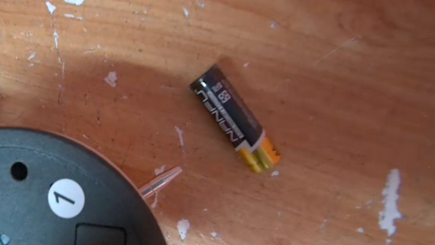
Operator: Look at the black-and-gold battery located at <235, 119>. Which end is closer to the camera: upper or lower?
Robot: The upper end
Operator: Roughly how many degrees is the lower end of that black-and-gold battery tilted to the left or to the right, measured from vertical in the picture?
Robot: 34° to the right
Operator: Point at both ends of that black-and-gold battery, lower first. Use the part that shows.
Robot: <268, 169> and <203, 73>
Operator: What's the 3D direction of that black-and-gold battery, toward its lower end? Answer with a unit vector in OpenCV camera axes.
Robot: x=0.55, y=0.82, z=0.16
